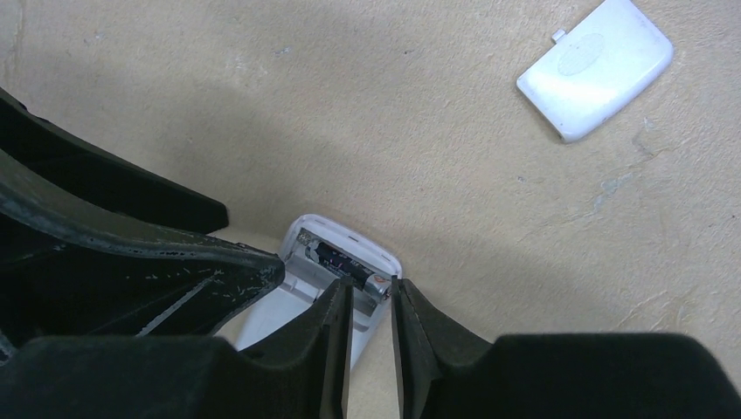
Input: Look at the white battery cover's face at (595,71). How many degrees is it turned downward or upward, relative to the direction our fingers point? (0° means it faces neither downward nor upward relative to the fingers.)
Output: Up by 41 degrees
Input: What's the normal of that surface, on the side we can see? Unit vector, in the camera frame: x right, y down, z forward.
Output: x=-0.24, y=0.07, z=-0.97
